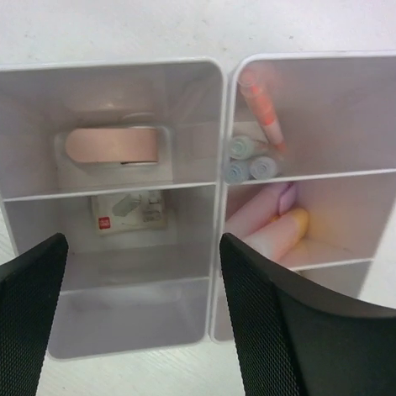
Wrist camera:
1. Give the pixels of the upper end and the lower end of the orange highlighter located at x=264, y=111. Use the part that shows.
x=244, y=70 and x=283, y=152
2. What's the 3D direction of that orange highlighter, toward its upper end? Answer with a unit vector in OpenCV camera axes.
(-0.35, -0.12, -0.93)
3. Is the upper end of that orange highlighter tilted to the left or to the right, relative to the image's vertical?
to the left
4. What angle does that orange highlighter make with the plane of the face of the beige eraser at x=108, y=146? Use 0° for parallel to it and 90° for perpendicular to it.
41°
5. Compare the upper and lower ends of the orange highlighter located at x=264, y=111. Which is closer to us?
the upper end
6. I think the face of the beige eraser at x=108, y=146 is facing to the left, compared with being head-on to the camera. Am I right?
no
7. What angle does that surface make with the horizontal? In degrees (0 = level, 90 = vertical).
14°
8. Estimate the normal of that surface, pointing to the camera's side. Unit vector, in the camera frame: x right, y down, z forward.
(0.45, 0.10, -0.89)
